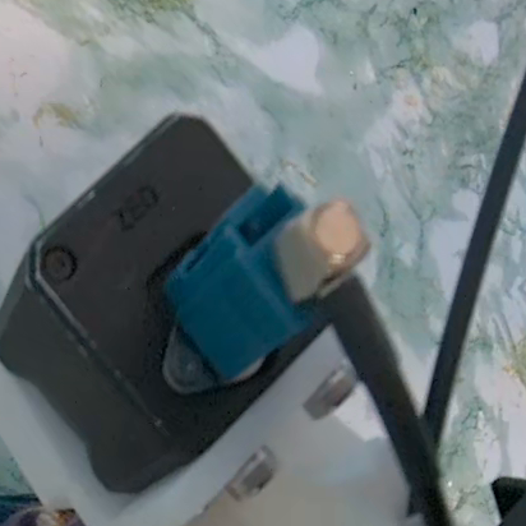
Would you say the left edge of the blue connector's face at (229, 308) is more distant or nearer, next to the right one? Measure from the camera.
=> more distant
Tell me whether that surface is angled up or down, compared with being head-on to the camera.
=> down
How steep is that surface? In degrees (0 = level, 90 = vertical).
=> 71°
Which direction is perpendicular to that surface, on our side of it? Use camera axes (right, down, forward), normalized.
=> x=-0.59, y=0.51, z=-0.63
